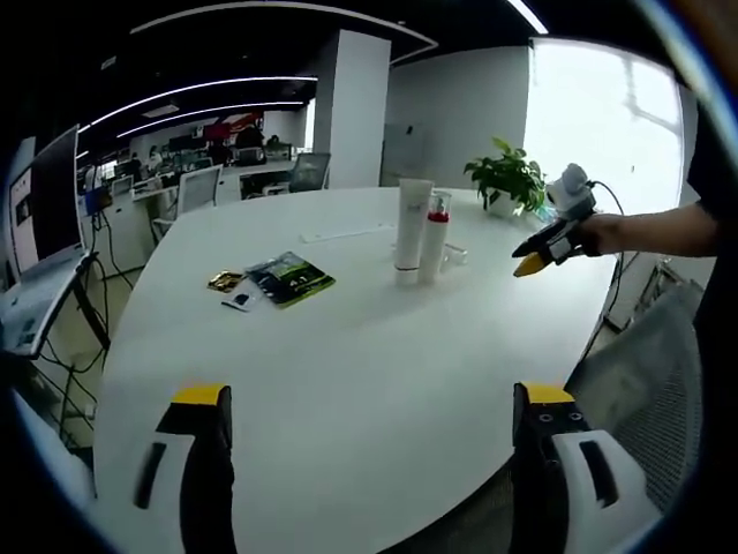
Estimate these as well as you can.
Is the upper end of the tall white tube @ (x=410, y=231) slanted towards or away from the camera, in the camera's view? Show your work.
Ends: upper (x=417, y=179); lower (x=402, y=284)
Axis, lower to upper (right, down, forward): x=0.07, y=-0.87, z=-0.49
Result: towards the camera

